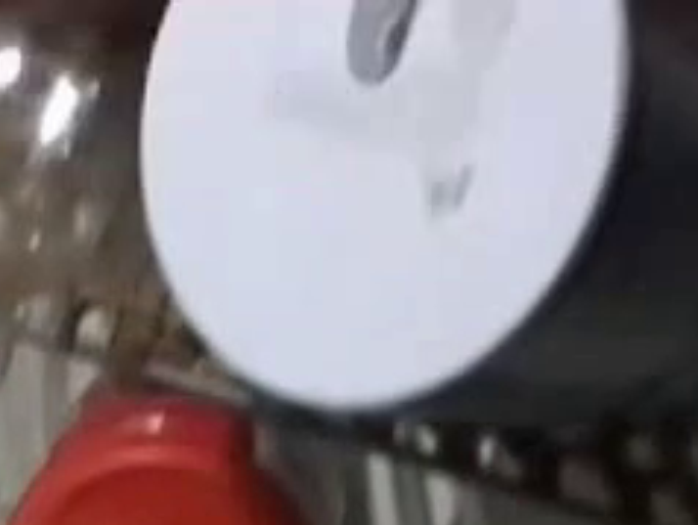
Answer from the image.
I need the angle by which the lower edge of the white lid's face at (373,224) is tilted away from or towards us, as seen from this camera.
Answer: Towards us by 4°.
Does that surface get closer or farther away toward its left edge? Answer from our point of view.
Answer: Farther away.
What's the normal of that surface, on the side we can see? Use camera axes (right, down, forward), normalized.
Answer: (-0.52, -0.04, -0.85)
